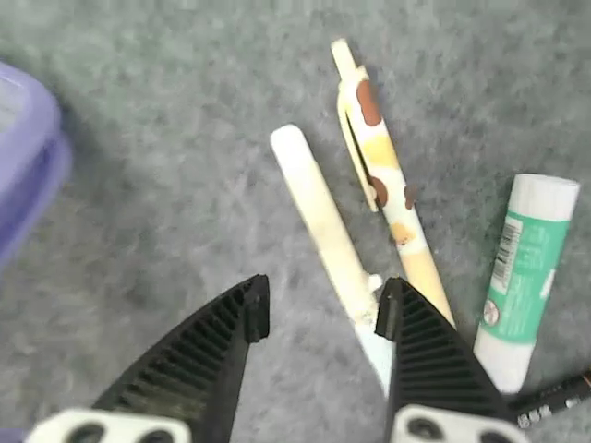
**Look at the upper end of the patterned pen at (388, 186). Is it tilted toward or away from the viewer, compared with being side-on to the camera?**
toward

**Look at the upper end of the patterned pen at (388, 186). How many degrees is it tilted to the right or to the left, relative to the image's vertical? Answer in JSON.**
{"direction": "left", "degrees": 21}

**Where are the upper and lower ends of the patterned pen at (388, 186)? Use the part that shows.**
(332, 43) and (444, 328)

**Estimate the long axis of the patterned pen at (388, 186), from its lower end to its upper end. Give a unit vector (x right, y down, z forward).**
(-0.40, -0.89, -0.20)

